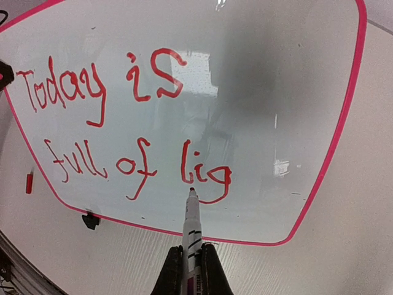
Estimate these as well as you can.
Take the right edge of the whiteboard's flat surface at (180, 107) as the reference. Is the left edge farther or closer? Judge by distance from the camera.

farther

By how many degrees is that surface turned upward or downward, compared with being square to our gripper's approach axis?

down by 10 degrees

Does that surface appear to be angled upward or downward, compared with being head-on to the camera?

down

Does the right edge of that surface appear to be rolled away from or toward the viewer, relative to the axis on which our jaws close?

toward

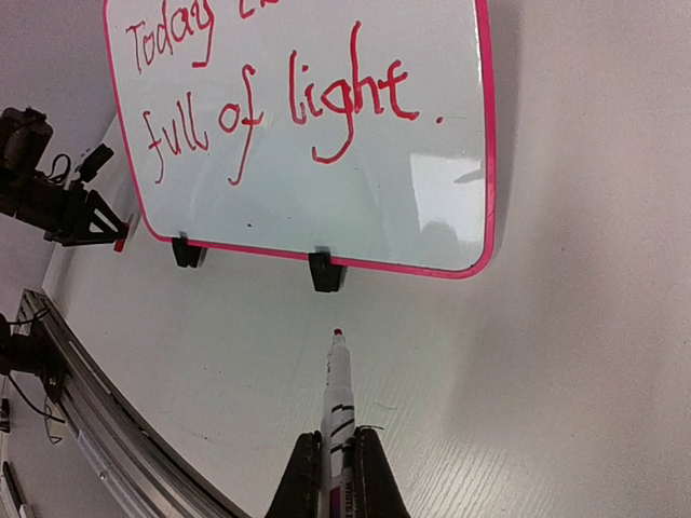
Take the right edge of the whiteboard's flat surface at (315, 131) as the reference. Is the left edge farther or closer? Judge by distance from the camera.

farther

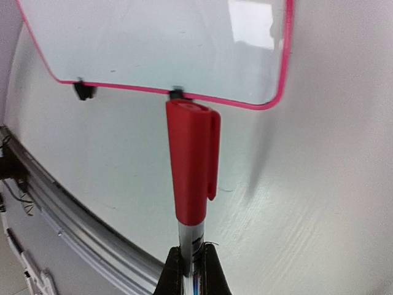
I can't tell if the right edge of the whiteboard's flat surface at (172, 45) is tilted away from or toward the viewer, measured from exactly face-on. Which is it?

toward

